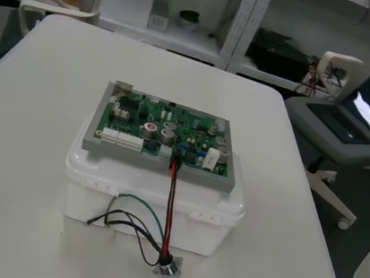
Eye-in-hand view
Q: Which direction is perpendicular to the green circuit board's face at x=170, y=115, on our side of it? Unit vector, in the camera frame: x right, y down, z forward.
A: [0.32, -0.80, -0.51]
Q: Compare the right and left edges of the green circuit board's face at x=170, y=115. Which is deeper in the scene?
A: Right
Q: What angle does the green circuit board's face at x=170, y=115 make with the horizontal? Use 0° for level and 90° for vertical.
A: 1°
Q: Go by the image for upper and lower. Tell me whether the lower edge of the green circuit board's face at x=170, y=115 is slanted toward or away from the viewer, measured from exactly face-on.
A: Toward
